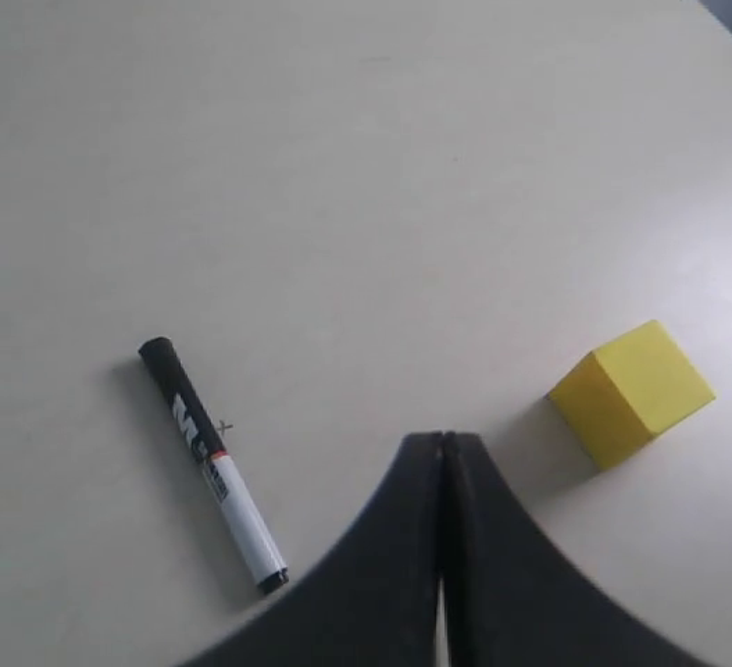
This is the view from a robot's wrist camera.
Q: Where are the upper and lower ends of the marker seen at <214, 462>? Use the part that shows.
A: <151, 340> and <278, 587>
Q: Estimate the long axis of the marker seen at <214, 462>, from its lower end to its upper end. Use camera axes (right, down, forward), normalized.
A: (-0.50, -0.81, 0.30)
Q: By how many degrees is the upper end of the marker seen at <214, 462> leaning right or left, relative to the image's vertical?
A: 27 degrees left.
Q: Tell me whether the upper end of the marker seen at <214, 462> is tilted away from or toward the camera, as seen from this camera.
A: Away.
